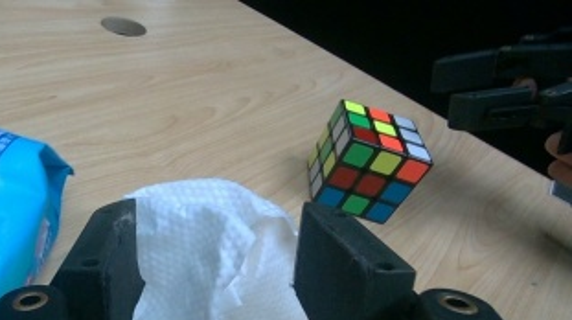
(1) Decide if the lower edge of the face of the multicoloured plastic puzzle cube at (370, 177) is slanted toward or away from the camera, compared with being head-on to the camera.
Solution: away from the camera
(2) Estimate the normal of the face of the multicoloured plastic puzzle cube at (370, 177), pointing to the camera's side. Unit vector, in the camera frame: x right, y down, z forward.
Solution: [0.03, 0.56, -0.83]
